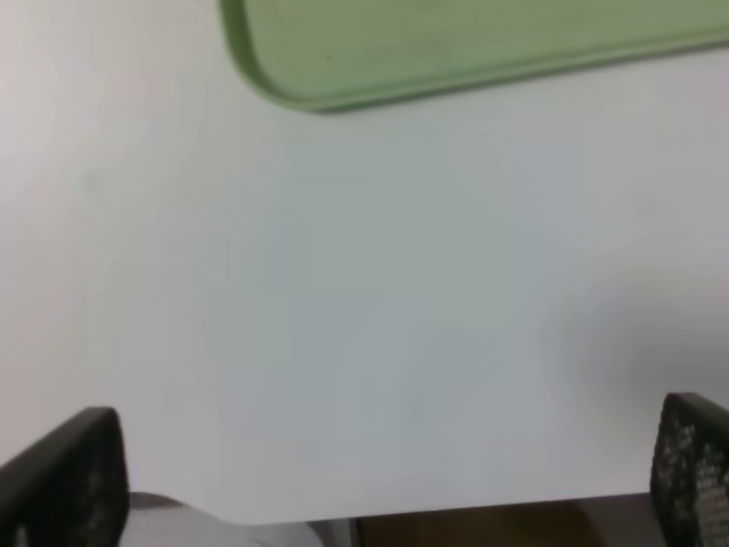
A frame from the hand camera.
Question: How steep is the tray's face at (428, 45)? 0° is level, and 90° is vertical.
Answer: 2 degrees

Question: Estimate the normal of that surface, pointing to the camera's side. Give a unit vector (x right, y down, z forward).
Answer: x=-0.04, y=0.24, z=-0.97

